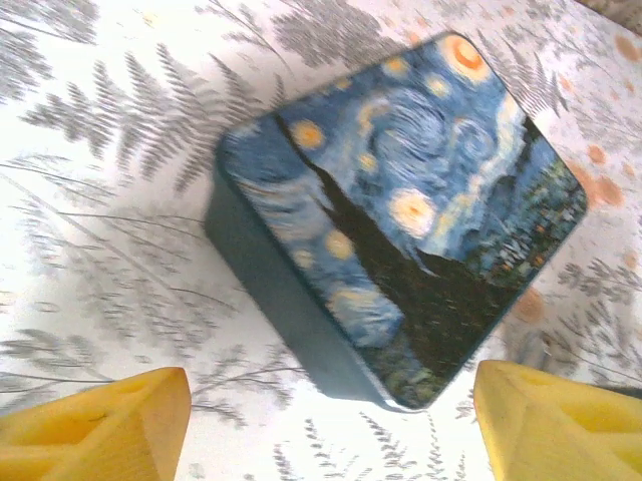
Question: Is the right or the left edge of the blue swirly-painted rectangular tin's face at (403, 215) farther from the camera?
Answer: the right edge

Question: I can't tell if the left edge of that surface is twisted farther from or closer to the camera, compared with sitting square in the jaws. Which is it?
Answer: closer to the camera

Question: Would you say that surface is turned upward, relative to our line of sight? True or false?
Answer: true

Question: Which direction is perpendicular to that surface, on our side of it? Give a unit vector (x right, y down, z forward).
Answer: [0.36, -0.31, -0.88]

